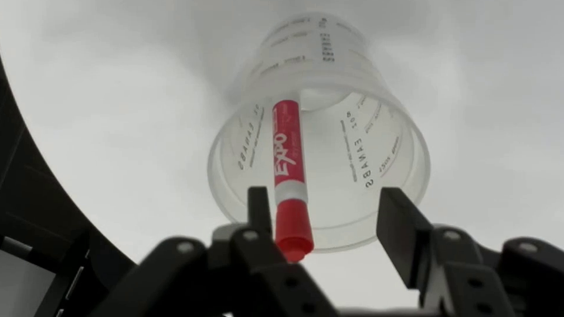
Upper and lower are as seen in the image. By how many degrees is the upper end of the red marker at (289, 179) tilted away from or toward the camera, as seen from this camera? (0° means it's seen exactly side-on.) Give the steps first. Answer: Ends: upper (284, 98); lower (295, 262)
Axis, lower to upper (right, down, forward): [-0.04, -0.68, 0.73]
Result: Away from the camera by 46°.
